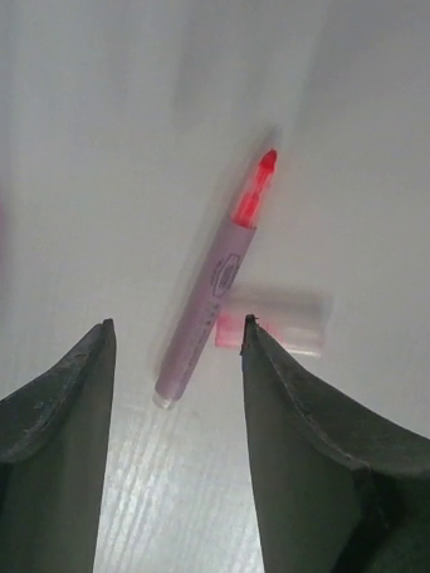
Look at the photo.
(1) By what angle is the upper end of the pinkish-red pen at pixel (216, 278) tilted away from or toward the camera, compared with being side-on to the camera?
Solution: toward by 27°
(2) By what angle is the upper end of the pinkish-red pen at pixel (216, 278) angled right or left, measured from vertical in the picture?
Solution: right by 24°
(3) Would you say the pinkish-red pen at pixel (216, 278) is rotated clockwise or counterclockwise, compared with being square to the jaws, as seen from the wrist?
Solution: clockwise
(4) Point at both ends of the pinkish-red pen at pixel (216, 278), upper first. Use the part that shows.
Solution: (273, 149) and (159, 406)
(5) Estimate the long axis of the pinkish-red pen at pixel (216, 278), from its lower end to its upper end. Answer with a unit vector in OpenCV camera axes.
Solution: [0.37, -0.82, -0.43]
